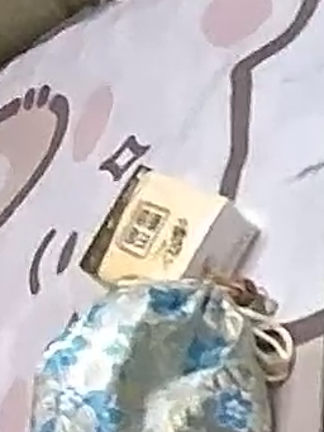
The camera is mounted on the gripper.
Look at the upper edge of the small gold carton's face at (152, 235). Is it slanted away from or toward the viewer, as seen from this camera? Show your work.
Normal (right, down, forward): [-0.65, -0.49, -0.57]
Result: away from the viewer
